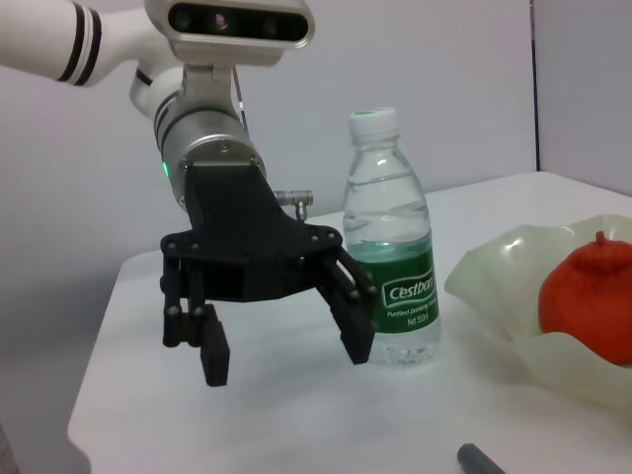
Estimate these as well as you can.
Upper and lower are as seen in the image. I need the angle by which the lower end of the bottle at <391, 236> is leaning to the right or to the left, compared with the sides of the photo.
Right by 12°.

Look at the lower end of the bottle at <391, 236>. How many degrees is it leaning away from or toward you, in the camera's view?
Away by 10°.

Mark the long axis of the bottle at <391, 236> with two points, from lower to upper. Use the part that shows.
<419, 363> and <365, 111>

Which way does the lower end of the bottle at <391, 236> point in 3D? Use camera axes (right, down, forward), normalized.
x=0.22, y=0.96, z=0.14

